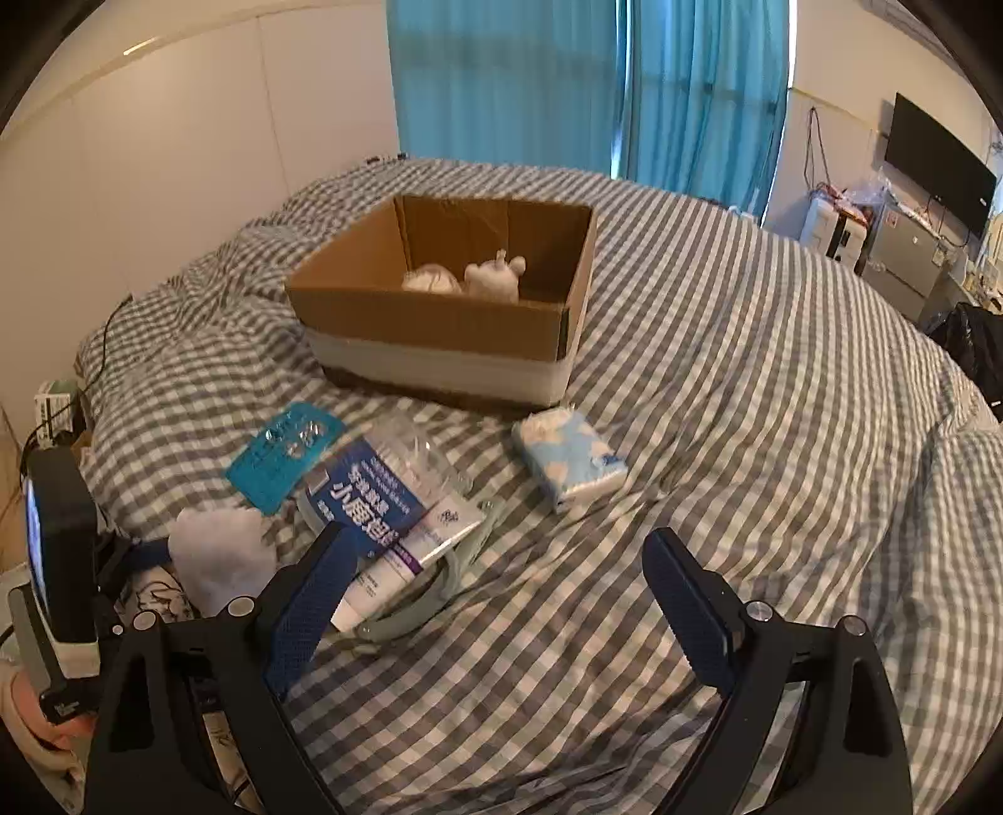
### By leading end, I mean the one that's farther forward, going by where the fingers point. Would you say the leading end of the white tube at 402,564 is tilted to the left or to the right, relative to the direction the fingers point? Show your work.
Ends: right 471,501; left 333,624
Axis, left to right (right, down, forward): [0.67, -0.56, 0.49]
Fingers: [0.00, -0.22, 0.97]
Result: Right

